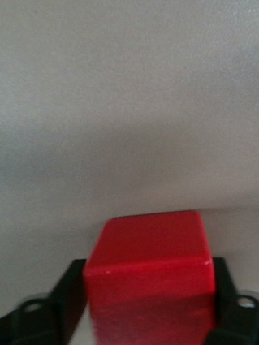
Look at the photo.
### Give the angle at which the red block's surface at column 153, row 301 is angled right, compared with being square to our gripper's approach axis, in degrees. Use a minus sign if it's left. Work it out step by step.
Normal (right, down, forward): [-0.08, 0.24, -0.97]
Fingers: [0.12, -0.15, 0.98]
Result: 2

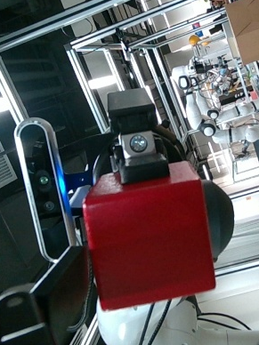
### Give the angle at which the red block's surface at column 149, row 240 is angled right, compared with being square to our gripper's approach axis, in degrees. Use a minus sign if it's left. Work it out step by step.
Normal (right, down, forward): [-0.08, 0.19, -0.98]
Fingers: [0.20, -0.23, 0.95]
Result: 7

